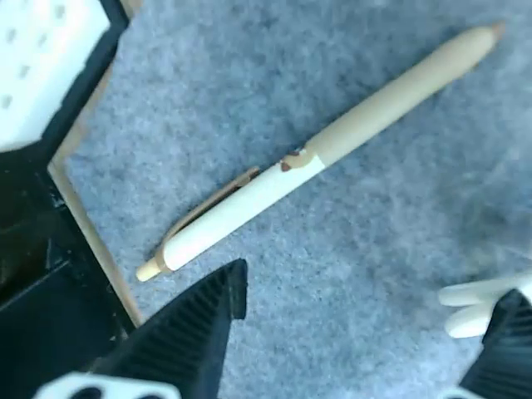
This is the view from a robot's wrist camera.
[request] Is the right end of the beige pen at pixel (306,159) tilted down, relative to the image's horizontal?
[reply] no
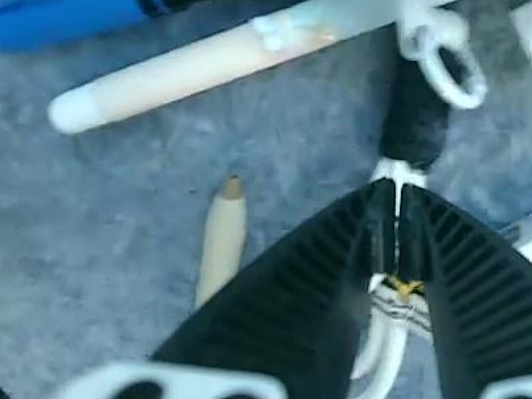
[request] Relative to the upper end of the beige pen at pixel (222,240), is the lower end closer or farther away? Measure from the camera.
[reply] farther away
